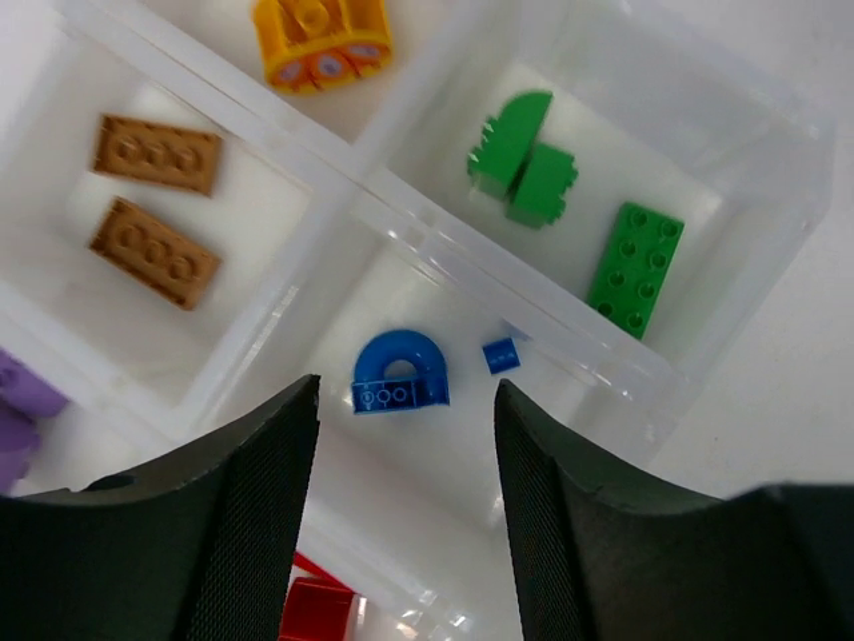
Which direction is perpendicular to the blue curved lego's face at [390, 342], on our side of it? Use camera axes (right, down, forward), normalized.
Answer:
[0.12, -0.11, -0.99]
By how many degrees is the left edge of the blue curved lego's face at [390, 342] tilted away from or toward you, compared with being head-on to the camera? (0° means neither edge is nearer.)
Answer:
3 deg toward
